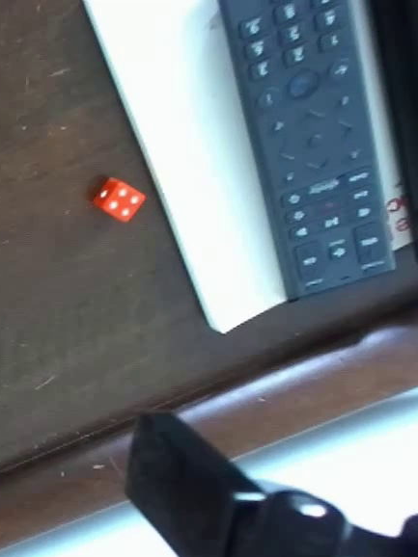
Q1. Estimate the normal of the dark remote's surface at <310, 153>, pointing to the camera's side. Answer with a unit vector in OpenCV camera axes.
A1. (0.23, 0.44, -0.87)

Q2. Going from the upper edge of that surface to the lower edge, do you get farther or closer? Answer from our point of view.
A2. Farther.

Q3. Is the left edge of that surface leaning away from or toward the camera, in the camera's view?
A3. Toward.

